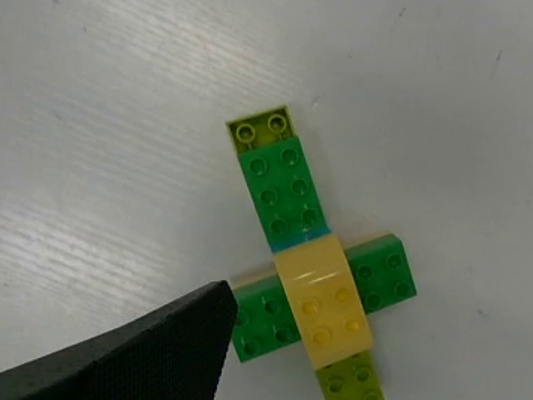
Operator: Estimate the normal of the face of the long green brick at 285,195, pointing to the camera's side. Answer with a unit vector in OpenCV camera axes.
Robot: x=0.05, y=0.04, z=-1.00
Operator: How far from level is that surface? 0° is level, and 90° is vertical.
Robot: 3°
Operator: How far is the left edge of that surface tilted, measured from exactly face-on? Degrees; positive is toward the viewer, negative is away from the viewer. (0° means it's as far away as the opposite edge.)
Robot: 5
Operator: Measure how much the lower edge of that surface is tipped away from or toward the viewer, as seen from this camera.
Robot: 2° away from the viewer
